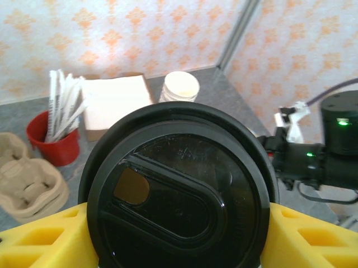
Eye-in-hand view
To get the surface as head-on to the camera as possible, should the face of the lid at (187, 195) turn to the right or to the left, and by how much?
Turn it 5° left
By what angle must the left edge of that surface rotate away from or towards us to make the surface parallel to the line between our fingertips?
Turn it 3° away from us
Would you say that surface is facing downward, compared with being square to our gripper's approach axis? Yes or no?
No
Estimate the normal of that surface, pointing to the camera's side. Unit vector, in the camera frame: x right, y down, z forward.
x=0.04, y=0.01, z=-1.00
